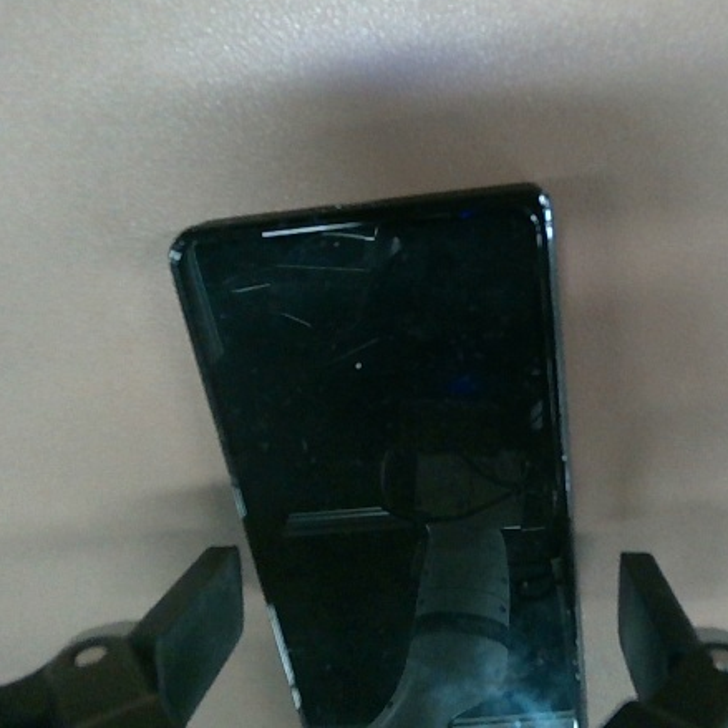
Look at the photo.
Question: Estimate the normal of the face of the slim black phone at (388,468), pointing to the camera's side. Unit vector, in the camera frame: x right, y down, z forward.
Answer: [-0.16, 0.38, -0.91]

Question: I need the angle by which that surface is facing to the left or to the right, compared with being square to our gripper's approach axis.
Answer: 0°

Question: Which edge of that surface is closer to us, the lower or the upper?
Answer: Upper

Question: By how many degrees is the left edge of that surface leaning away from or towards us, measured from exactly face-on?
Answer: Away by 8°

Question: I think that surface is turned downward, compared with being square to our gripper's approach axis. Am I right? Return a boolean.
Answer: True

